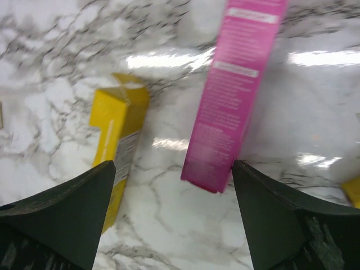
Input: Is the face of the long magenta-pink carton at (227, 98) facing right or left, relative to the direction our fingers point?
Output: left
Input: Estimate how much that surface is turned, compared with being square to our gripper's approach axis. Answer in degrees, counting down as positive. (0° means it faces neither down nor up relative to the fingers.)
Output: -37
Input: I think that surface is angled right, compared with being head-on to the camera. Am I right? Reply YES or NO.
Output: NO
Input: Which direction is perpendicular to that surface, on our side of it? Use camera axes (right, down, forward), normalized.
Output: [-0.37, 0.20, -0.91]
